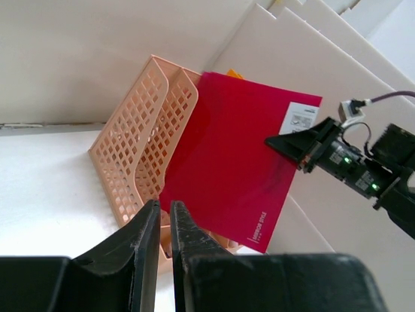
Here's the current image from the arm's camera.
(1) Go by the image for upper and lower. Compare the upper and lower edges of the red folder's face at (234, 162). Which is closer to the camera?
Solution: Lower.
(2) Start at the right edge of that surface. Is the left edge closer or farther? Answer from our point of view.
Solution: Farther.
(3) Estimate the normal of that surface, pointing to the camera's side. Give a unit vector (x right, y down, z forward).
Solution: [-0.26, -0.21, -0.94]
